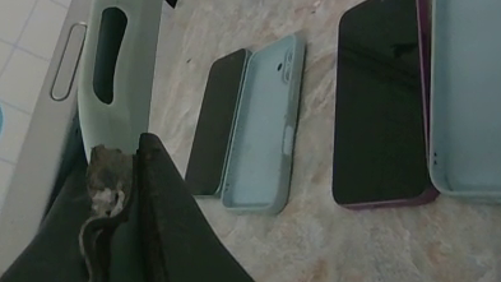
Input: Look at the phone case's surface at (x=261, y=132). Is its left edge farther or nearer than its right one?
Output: Farther.
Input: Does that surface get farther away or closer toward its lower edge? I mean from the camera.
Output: Closer.
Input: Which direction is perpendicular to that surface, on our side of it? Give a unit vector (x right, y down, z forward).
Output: x=-0.79, y=-0.35, z=-0.51
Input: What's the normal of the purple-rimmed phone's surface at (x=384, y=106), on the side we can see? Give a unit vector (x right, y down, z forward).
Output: x=-0.79, y=-0.32, z=-0.53
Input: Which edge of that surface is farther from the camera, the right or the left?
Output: Left.
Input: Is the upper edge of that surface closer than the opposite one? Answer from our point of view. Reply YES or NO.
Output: NO
